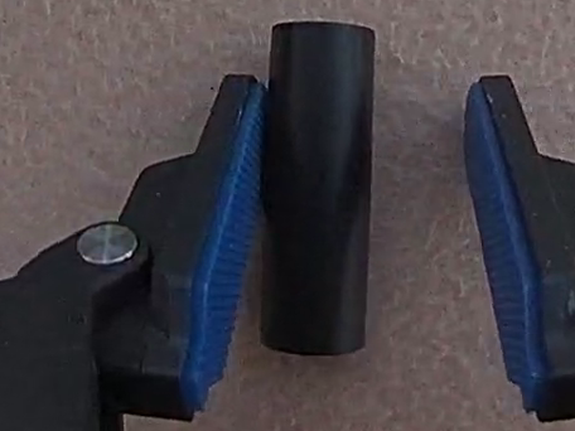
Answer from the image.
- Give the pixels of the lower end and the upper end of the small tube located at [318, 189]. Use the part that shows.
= [316, 355] and [322, 21]
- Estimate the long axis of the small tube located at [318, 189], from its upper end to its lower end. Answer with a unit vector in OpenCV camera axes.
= (-0.02, 0.98, 0.20)
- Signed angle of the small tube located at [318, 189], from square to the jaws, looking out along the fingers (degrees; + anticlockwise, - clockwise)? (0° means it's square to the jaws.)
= -1
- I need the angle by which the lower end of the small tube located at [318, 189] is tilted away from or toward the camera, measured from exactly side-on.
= 10° away
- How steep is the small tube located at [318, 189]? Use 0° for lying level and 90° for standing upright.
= 7°
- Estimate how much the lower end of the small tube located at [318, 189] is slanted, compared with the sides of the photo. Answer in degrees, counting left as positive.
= 1
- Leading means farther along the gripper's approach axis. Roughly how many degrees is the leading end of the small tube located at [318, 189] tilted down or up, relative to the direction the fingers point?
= 63° up
